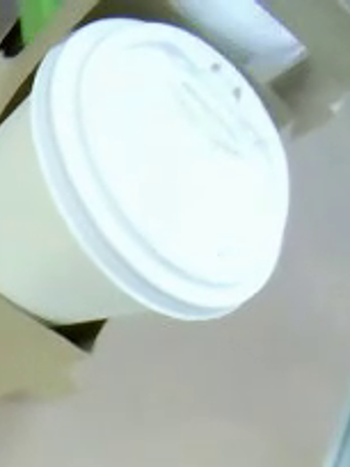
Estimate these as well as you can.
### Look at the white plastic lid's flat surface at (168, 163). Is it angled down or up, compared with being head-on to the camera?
up

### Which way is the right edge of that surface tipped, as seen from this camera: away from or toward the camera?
away from the camera

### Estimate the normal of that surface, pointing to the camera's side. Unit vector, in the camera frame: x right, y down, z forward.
[0.59, -0.22, -0.78]

